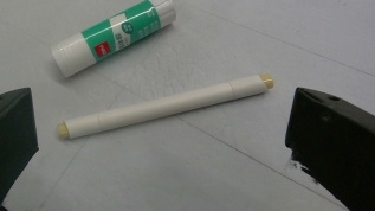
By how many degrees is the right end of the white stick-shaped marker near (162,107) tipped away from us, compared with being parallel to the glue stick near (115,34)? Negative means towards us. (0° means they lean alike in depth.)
-5

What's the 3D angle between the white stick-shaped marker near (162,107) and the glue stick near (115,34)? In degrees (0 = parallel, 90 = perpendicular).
16°

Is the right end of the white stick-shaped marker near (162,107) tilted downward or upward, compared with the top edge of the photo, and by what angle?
up by 14°

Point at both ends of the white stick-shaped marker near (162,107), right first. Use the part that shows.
(272,80) and (58,133)

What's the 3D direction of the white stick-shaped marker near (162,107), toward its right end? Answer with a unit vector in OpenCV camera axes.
x=0.96, y=-0.25, z=0.15

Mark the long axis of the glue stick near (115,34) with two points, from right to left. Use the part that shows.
(173,4) and (57,64)

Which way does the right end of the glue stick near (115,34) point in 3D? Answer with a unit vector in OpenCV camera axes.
x=0.84, y=-0.49, z=0.23

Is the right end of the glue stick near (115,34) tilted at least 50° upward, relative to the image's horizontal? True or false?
false

